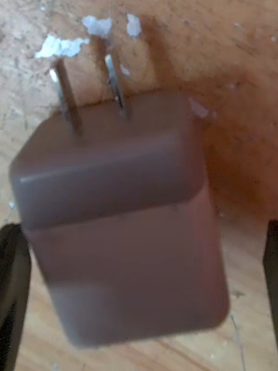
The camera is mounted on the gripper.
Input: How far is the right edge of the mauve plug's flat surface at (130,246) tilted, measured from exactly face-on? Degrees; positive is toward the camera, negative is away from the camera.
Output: 7
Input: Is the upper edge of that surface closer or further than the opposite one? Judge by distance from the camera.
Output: Closer
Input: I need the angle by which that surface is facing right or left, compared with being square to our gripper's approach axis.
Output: Left by 3°
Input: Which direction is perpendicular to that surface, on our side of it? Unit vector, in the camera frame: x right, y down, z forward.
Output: (-0.07, 0.57, -0.82)
